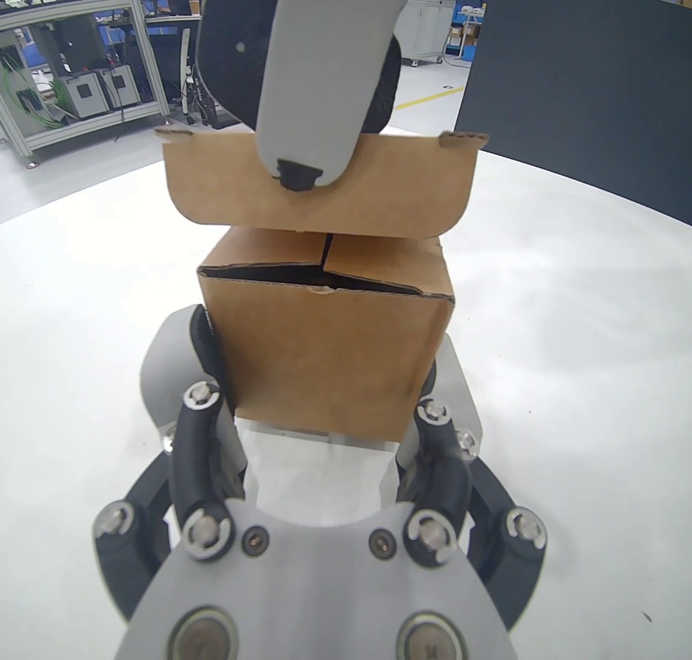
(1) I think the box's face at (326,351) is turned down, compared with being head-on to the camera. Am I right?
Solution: Yes.
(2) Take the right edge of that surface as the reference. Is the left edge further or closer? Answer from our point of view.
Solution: Further.
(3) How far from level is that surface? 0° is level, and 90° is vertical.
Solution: 78 degrees.
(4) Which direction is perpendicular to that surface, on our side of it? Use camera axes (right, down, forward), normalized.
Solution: (-0.10, 0.60, -0.80)
